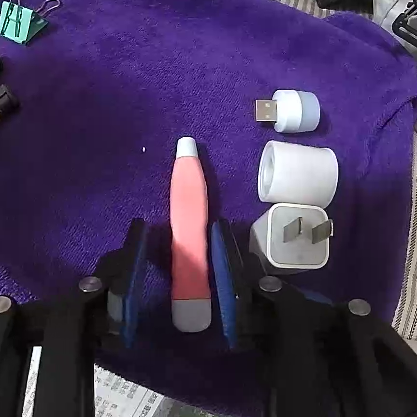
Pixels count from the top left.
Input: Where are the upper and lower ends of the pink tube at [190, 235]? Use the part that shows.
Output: [187, 137] and [192, 332]
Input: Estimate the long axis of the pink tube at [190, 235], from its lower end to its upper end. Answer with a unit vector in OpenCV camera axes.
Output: [-0.05, -0.96, 0.27]
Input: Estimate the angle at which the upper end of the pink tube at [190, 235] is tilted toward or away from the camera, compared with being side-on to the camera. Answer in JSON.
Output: {"direction": "away", "degrees": 12}
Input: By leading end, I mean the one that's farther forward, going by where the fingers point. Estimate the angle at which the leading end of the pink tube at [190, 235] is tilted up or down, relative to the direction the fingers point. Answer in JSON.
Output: {"direction": "up", "degrees": 49}
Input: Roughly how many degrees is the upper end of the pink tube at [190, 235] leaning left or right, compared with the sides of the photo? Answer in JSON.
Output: {"direction": "left", "degrees": 2}
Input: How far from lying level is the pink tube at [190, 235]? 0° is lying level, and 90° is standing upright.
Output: 0°
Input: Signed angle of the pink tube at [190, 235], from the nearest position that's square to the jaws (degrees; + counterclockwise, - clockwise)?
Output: 1
